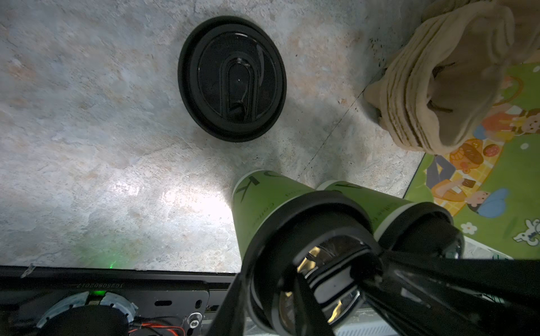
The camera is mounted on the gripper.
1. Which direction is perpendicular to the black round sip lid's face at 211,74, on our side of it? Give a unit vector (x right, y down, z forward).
(0.33, 0.22, -0.92)
